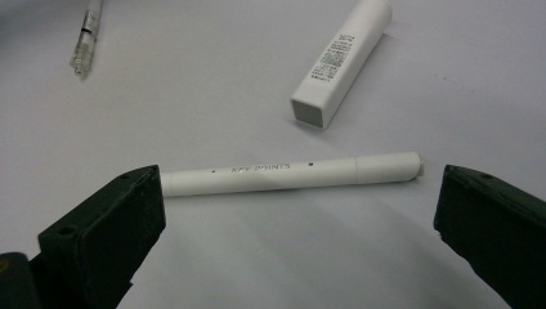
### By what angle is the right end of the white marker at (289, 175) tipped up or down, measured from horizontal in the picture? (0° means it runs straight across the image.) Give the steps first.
Ends: right (422, 165); left (161, 185)
Result: Up by 4 degrees.

